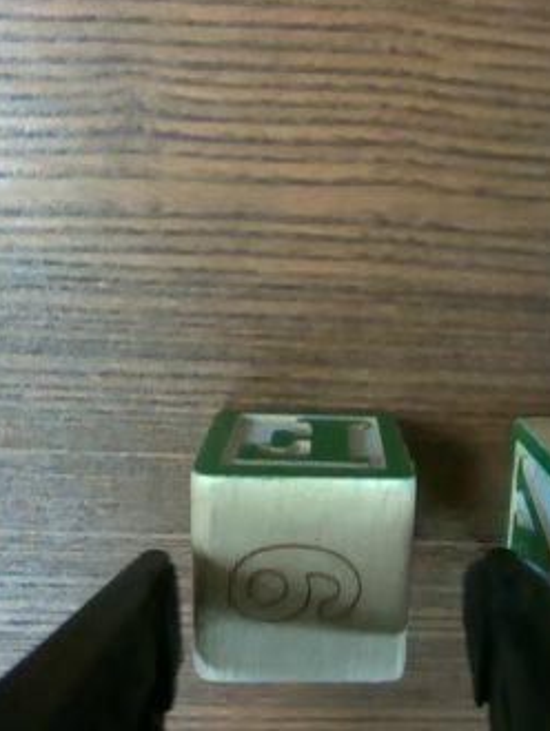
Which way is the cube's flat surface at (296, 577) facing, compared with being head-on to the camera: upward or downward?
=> Downward
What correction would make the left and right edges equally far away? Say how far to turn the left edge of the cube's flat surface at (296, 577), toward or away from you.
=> Turn it toward me by 1°
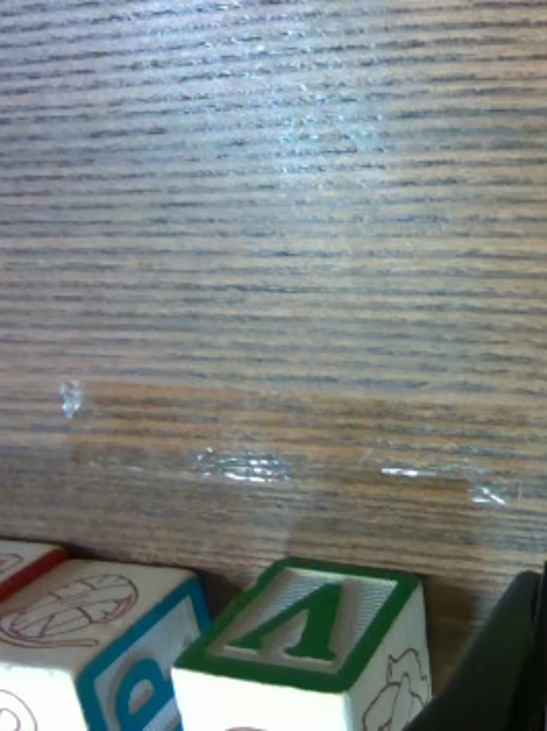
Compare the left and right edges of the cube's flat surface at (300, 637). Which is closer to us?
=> The right edge
